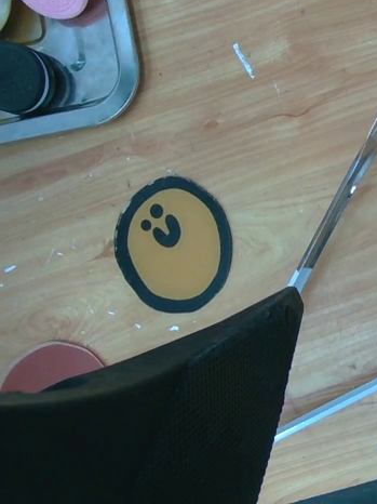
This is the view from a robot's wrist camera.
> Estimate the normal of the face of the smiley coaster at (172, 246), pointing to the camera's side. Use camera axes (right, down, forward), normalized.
[-0.55, 0.04, -0.83]
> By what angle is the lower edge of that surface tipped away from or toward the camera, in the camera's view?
away by 2 deg
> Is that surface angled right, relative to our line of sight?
no
